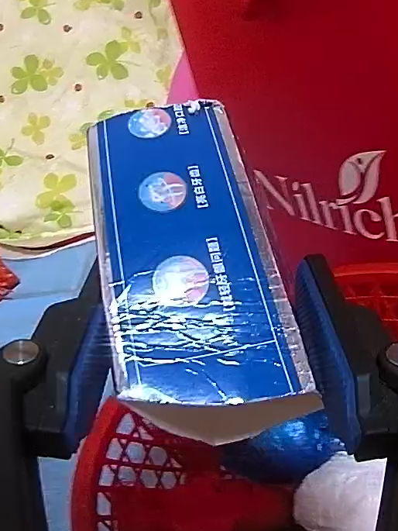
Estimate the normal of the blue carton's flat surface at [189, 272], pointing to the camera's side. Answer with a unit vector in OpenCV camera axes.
(-0.07, -0.45, -0.89)
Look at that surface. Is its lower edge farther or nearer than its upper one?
Nearer.
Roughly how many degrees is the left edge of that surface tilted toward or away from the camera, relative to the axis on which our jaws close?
Away from the camera by 4°.
